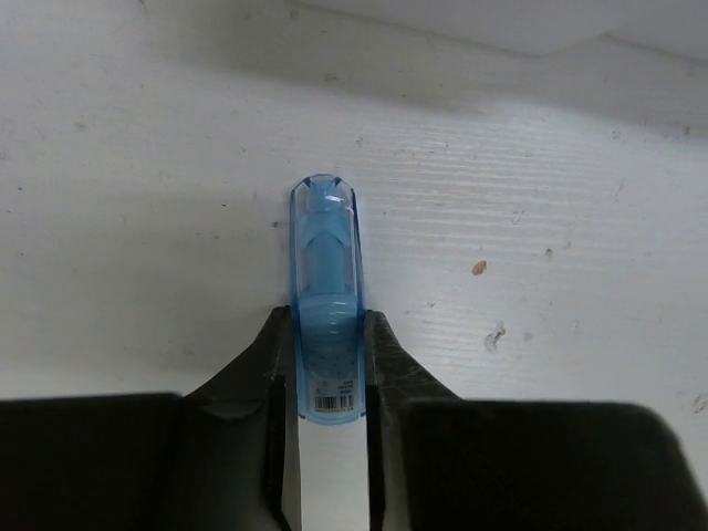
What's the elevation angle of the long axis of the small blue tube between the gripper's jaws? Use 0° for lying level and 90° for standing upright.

14 deg

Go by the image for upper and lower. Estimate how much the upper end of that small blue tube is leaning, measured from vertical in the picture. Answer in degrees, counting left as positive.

3

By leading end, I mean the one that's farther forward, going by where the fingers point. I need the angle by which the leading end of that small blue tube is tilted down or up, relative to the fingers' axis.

42 deg up

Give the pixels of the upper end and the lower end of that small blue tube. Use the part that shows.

(321, 174) and (334, 425)

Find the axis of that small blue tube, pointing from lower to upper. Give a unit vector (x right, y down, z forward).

(-0.05, -1.00, -0.03)

